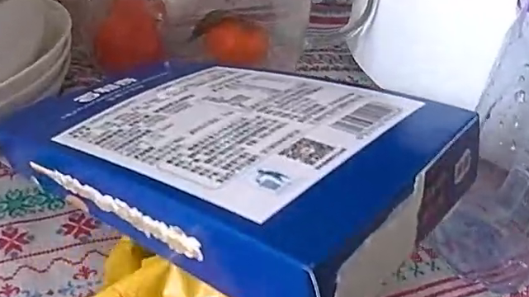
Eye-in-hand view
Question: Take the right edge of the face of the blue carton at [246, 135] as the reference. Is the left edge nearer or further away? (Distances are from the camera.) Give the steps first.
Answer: Normal (right, down, forward): [-0.12, -0.89, -0.45]
Result: further away

